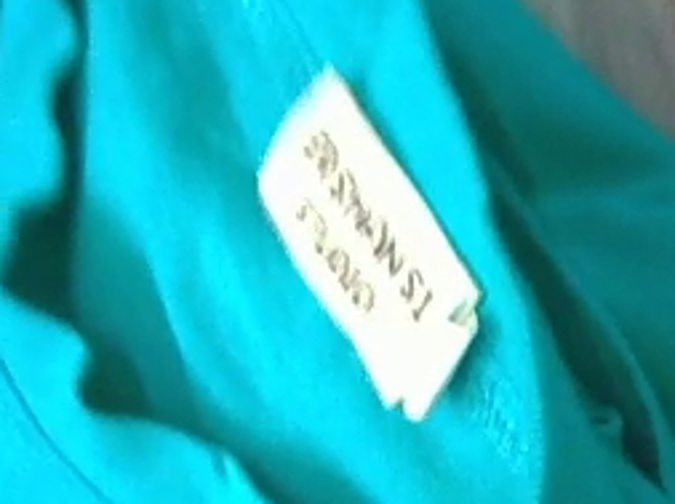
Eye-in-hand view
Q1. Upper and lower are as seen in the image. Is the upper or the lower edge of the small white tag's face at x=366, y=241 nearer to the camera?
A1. lower

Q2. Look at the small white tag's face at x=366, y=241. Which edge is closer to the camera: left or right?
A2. right

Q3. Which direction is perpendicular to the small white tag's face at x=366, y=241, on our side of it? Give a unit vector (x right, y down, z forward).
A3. [-0.76, -0.28, -0.58]

